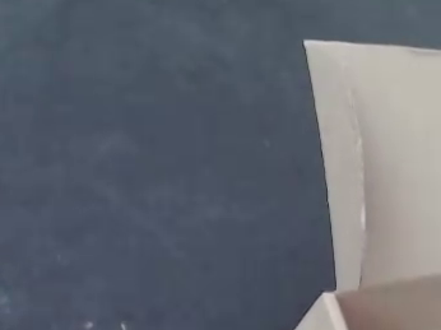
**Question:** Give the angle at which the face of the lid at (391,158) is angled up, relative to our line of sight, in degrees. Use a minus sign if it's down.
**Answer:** 10

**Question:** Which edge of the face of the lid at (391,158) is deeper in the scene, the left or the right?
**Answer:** the right edge

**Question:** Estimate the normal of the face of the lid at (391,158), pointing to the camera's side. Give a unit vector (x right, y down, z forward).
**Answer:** (0.31, -0.15, -0.94)

